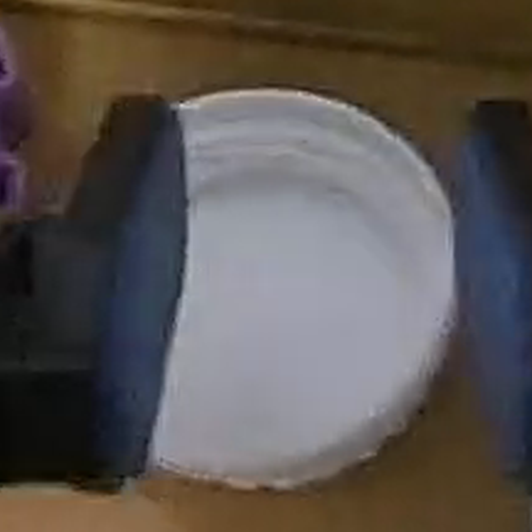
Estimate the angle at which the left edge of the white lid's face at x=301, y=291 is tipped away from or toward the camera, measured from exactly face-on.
7° away
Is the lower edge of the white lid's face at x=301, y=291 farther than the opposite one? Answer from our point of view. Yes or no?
No
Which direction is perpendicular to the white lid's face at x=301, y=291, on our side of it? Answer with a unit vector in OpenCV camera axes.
(-0.13, -0.28, -0.95)
